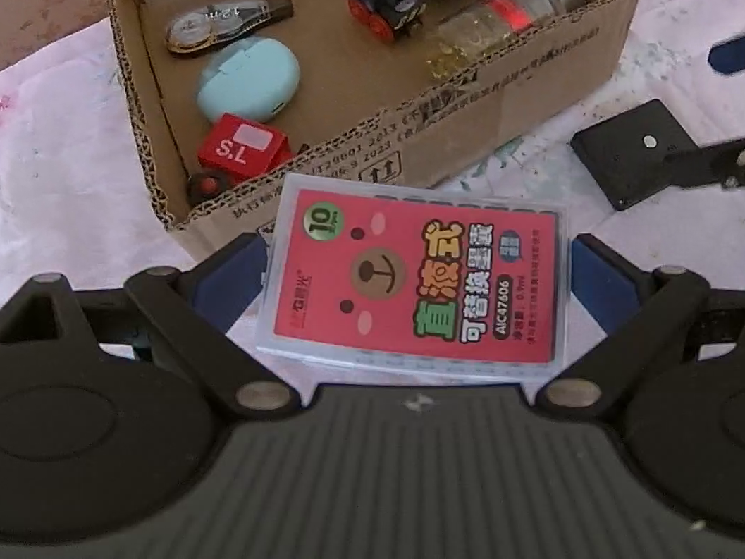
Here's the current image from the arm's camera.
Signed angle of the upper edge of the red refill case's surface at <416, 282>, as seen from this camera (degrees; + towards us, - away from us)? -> -12
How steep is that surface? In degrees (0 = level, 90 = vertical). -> 9 degrees.
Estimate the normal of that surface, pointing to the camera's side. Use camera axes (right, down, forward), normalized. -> (-0.07, -0.21, -0.98)
